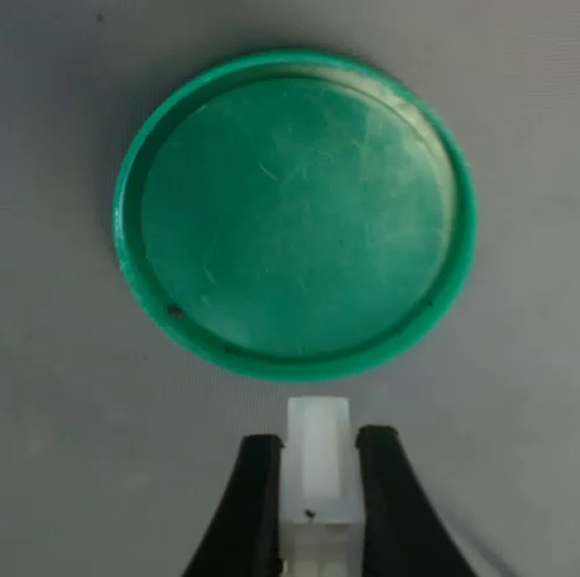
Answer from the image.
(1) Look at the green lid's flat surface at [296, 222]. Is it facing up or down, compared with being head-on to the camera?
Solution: Down
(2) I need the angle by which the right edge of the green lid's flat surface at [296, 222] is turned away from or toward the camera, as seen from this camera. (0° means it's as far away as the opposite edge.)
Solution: Away by 1 deg
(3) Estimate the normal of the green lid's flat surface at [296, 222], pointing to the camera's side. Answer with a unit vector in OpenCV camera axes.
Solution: [0.00, 0.50, -0.87]
